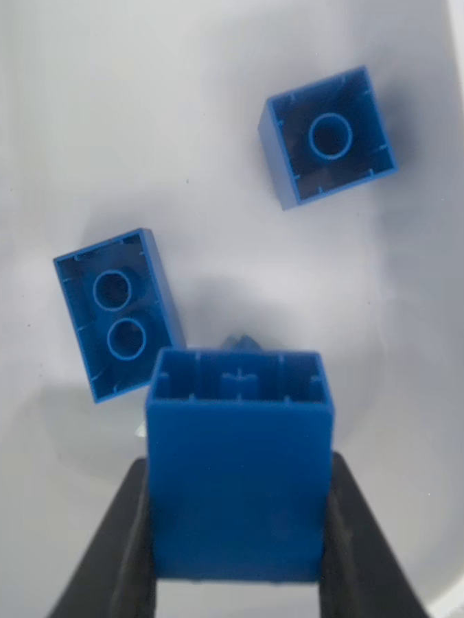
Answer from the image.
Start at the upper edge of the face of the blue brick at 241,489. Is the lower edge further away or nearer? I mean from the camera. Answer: Further away
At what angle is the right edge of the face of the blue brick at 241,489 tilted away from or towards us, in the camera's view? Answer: 0 degrees
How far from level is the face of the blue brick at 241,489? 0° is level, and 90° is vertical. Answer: 11 degrees
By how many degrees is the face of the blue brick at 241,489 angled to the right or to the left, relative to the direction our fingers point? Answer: 2 degrees to the left
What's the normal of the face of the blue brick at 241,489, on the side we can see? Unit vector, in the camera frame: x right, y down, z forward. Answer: x=-0.02, y=0.34, z=-0.94
